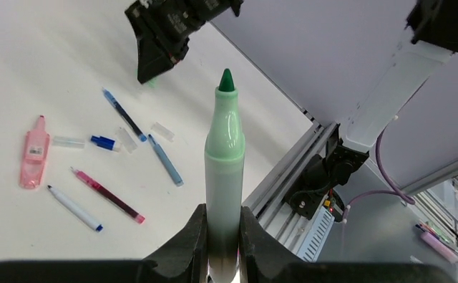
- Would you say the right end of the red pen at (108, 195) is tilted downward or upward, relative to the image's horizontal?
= down
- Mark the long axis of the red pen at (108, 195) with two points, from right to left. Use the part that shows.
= (143, 221) and (71, 167)
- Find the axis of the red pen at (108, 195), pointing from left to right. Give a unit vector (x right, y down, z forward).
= [0.79, 0.62, 0.01]
